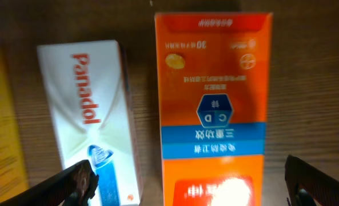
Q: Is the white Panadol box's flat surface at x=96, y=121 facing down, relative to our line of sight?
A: Yes
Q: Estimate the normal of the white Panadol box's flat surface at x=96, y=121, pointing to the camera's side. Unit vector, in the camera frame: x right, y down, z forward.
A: (-0.03, 0.17, -0.99)
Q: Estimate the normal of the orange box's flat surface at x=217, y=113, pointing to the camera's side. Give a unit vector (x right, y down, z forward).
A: (-0.01, 0.17, -0.99)
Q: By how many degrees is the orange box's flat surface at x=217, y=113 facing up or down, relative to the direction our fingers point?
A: 15 degrees up
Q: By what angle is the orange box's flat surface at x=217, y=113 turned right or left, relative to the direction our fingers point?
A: 4 degrees right
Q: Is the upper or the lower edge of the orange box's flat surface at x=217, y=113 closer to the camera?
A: The upper edge
